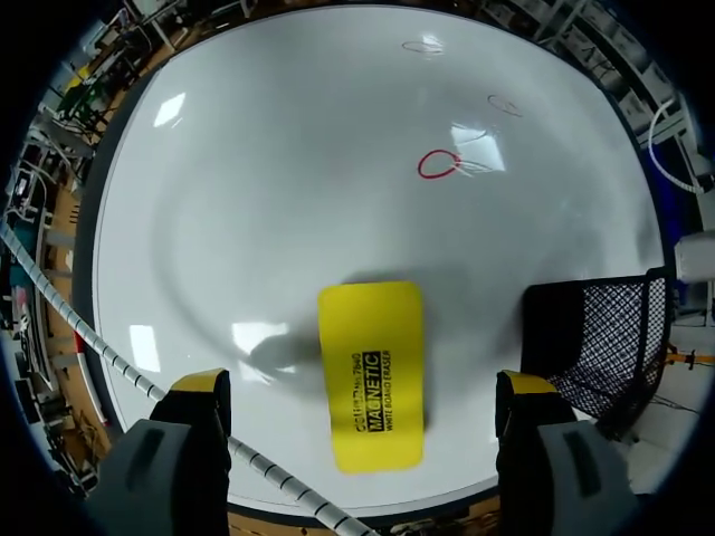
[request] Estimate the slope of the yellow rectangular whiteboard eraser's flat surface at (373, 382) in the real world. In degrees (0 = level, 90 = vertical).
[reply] 1°
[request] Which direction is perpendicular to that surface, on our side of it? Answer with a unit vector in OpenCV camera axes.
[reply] (-0.01, -0.12, -0.99)
